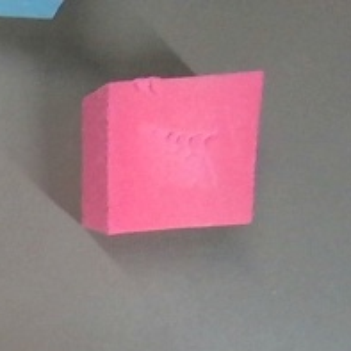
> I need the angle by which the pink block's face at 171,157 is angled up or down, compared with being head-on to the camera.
2° up
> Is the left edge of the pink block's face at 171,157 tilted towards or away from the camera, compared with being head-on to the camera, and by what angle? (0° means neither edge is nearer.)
16° towards
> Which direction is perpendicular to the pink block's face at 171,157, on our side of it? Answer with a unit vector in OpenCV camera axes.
[0.28, 0.00, -0.96]
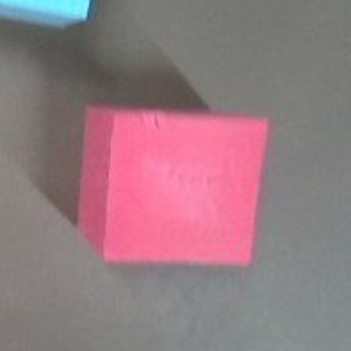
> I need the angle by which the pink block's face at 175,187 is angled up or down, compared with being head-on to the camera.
9° down
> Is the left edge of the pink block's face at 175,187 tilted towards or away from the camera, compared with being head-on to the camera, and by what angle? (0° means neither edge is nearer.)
17° towards
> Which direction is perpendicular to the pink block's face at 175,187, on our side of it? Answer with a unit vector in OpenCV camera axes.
[0.29, 0.14, -0.95]
